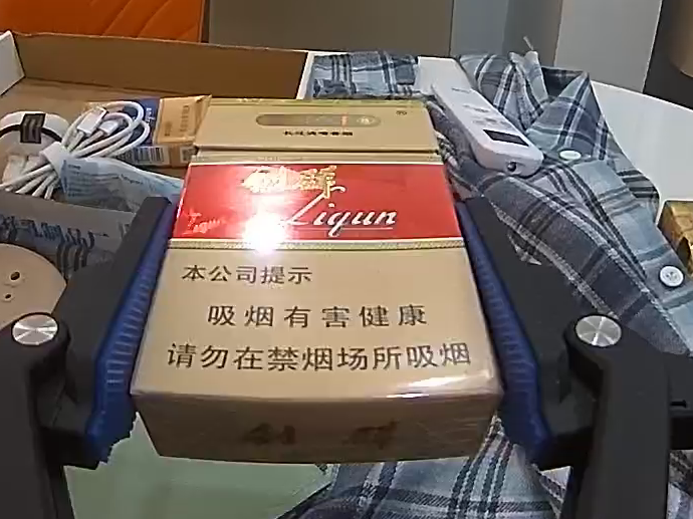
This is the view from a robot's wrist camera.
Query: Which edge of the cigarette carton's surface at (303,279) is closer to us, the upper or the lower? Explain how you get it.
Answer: Normal (right, down, forward): (0.04, -0.69, -0.73)
Result: Lower.
